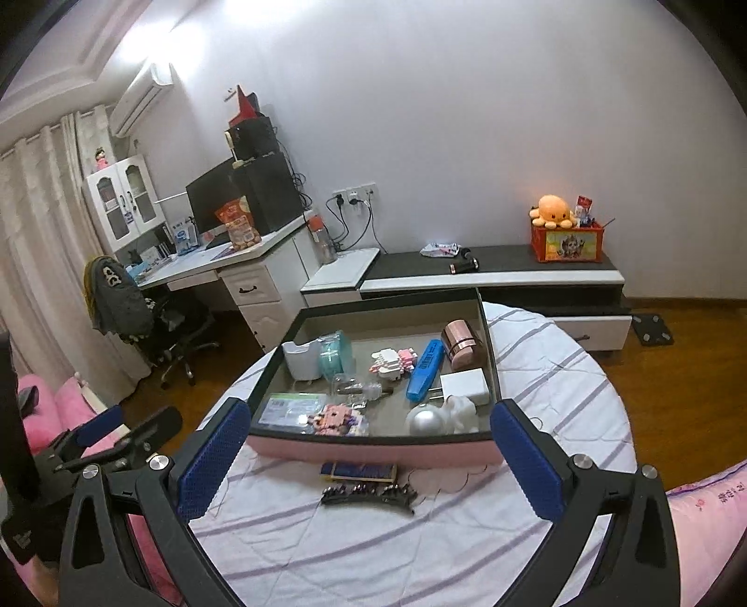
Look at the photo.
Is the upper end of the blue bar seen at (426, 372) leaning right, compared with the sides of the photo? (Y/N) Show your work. Ends: upper (439, 339); lower (411, 404)
Result: Y
